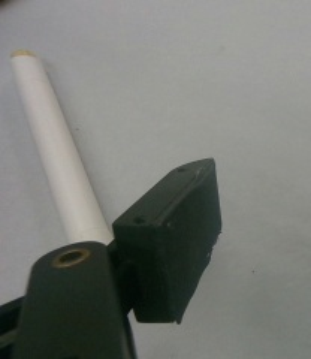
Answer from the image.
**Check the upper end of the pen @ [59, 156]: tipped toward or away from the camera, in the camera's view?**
Away from the camera.

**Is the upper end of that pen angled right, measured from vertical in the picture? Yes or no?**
No.

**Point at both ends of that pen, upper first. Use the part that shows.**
[23, 51] and [91, 248]

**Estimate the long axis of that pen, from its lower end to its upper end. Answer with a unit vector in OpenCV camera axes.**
[-0.32, -0.70, 0.64]

